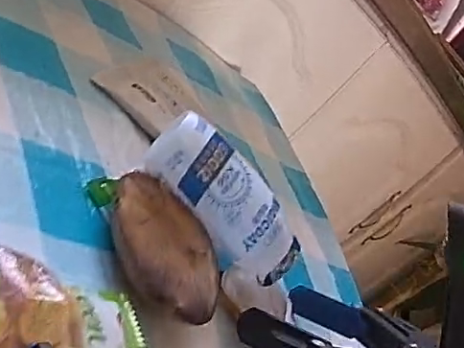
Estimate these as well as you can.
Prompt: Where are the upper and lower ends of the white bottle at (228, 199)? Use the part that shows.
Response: (171, 124) and (281, 278)

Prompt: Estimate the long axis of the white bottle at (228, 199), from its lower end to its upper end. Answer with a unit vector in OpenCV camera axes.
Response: (-0.60, -0.76, -0.25)

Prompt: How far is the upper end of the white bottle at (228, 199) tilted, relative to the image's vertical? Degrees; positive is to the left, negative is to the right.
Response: 36

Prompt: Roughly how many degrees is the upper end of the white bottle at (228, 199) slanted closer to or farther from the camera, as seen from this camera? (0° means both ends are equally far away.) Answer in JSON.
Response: {"direction": "closer", "degrees": 17}

